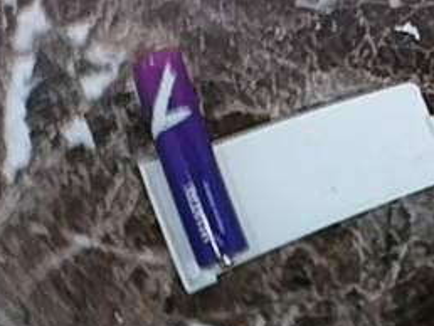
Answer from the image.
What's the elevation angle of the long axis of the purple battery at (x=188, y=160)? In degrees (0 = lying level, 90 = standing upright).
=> 2 degrees.
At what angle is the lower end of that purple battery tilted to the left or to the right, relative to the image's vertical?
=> 18 degrees to the right.
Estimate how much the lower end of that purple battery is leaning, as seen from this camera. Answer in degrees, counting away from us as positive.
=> -16
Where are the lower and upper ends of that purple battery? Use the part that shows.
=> (x=225, y=267) and (x=157, y=51)
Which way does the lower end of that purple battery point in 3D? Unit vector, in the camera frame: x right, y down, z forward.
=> [0.32, 0.92, -0.24]
